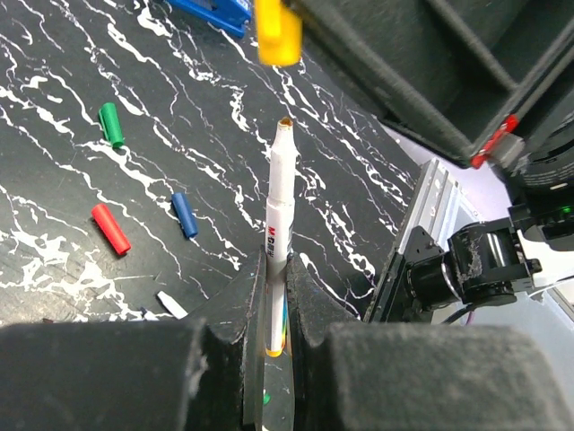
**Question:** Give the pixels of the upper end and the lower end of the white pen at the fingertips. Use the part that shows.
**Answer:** 285,117 and 273,356

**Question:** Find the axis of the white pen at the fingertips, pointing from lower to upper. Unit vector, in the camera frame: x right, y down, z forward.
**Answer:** [0.05, -0.80, -0.59]

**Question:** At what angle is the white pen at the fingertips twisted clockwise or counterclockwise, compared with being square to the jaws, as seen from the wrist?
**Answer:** Clockwise by 3°.

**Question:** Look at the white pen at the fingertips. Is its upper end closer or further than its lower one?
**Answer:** Closer.

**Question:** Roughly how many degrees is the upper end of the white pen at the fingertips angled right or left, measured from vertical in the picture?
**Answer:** Right by 3°.

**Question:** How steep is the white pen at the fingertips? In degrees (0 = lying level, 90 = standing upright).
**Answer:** 52°.

